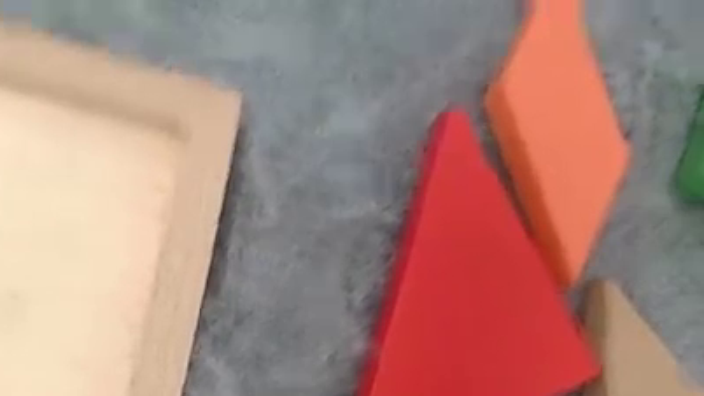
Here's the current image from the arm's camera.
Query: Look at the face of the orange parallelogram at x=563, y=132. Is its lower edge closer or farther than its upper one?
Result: Closer
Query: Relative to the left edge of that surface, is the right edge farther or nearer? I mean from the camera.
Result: Farther
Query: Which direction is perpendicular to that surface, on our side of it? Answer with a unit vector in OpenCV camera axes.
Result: [0.45, -0.35, -0.82]
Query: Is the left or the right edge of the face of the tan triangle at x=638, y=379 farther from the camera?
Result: Right
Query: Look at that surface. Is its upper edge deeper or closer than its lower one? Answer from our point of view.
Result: Deeper
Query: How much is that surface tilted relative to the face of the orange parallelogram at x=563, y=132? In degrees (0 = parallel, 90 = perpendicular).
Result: 5°
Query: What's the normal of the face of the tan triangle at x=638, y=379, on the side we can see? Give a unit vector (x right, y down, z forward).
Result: [0.36, -0.37, -0.85]
